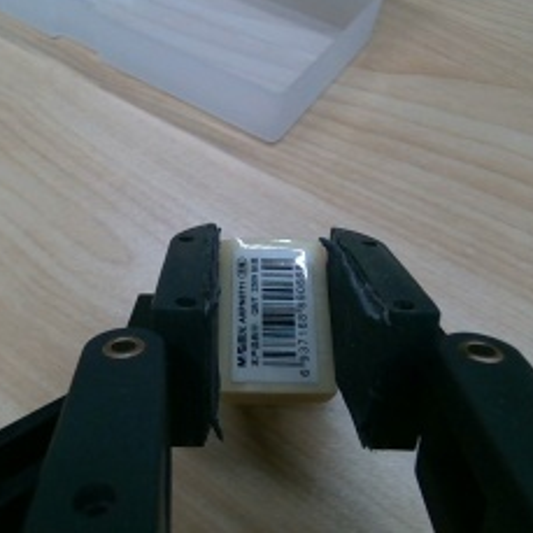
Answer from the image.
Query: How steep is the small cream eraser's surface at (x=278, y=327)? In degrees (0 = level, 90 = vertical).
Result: 4 deg
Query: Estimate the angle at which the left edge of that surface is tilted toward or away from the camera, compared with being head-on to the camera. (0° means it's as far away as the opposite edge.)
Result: 7 deg toward the camera
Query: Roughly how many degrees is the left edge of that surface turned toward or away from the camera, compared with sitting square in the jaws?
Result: 1 deg toward the camera
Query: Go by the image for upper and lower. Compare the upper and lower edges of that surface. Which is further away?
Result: the upper edge
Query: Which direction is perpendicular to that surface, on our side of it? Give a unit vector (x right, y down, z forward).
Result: x=0.09, y=-0.46, z=-0.88
